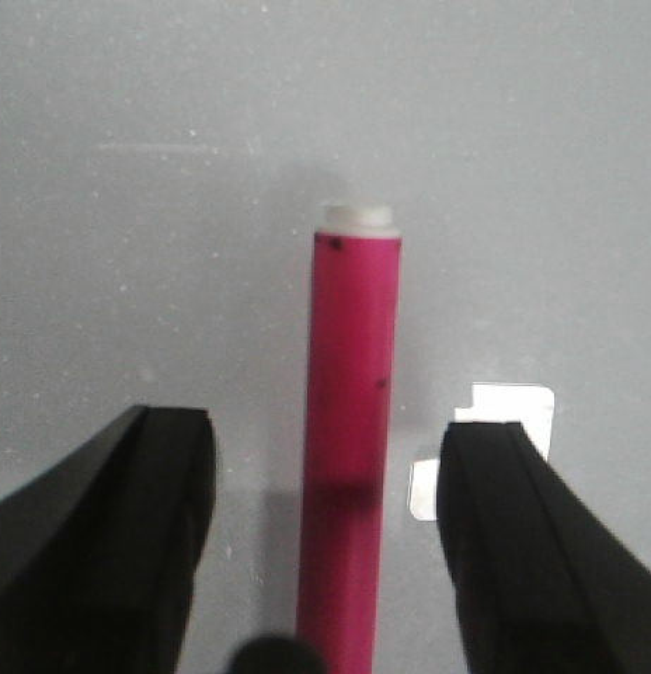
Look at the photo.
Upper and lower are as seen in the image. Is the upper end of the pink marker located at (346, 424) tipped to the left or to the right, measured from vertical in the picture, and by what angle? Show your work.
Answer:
Ends: upper (361, 205); lower (330, 673)
Result: 4 degrees to the right
